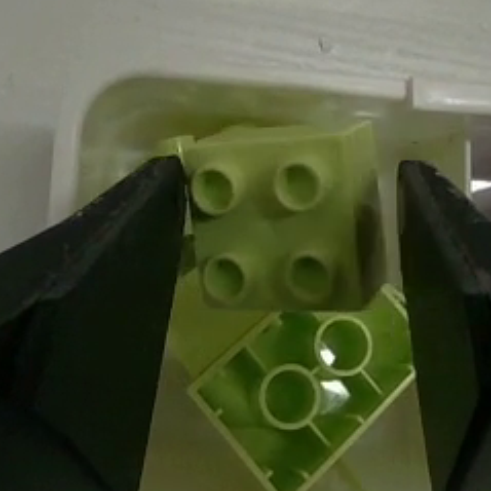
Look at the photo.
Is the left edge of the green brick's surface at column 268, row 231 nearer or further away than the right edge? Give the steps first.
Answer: Normal (right, down, forward): x=-0.17, y=0.18, z=-0.97
Result: Further away.
